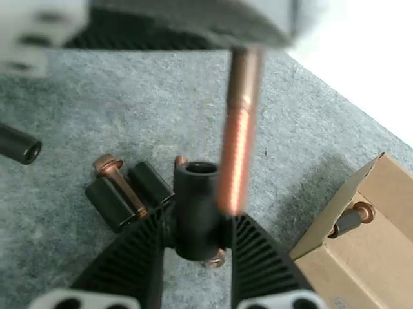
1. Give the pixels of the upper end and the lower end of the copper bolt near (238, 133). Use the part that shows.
(249, 47) and (228, 214)
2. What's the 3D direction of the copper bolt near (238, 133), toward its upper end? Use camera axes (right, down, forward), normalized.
(0.12, -0.99, -0.03)
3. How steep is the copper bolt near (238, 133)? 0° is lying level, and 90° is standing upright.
41°.
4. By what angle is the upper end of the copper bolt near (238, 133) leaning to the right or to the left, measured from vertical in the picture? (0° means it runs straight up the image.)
Right by 7°.
